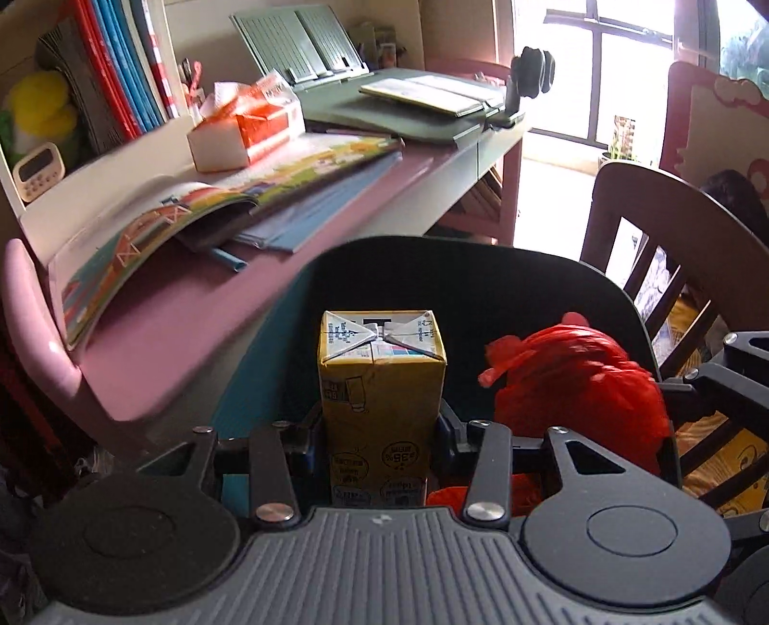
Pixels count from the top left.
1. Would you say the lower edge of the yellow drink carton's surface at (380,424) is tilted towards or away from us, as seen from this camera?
Away from us.
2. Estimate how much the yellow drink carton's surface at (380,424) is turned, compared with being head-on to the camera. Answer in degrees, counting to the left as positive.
-1
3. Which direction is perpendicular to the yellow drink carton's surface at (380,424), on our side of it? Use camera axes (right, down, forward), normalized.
[0.03, 0.34, -0.94]
